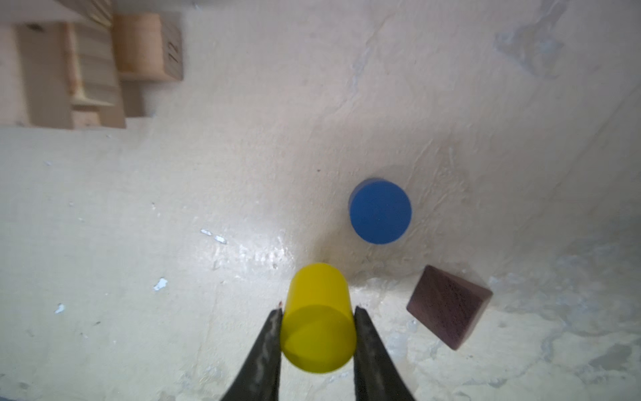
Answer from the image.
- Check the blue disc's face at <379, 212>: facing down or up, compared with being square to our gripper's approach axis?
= Up.
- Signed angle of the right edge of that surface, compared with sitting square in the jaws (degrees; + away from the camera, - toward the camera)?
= -7
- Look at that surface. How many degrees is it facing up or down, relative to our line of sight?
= Down by 13°.
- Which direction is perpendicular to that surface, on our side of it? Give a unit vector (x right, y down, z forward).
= x=-0.09, y=0.17, z=-0.98
